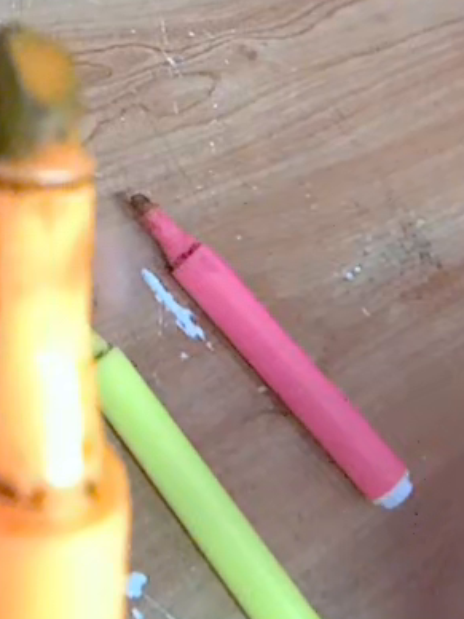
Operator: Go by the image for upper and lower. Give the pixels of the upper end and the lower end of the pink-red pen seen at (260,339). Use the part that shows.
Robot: (131,193) and (404,501)
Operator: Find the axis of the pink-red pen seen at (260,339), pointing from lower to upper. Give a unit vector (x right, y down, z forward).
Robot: x=-0.67, y=-0.73, z=-0.14
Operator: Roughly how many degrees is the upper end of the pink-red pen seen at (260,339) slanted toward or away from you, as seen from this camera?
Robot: Toward me by 10°.
